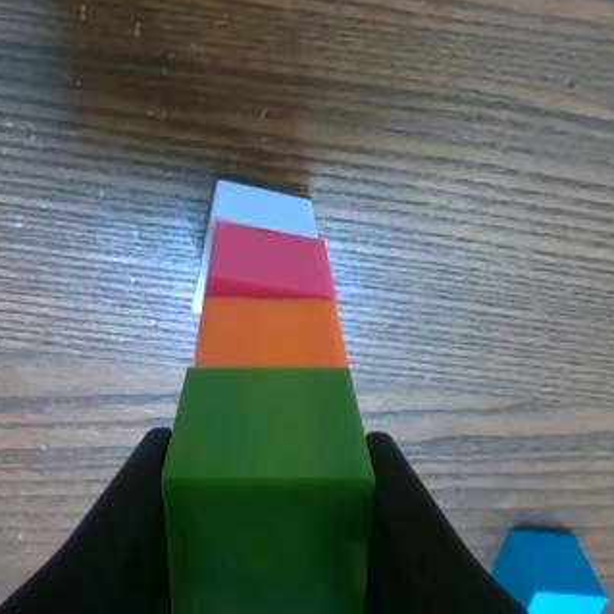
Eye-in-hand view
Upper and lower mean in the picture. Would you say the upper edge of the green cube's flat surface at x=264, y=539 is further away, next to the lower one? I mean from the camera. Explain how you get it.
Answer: Normal (right, down, forward): [0.05, 0.24, -0.97]
Result: no
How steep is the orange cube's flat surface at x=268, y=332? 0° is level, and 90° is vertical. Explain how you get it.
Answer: Normal (right, down, forward): [0.06, -0.84, -0.54]
Up: [0.08, 0.49, -0.87]
Result: 87°
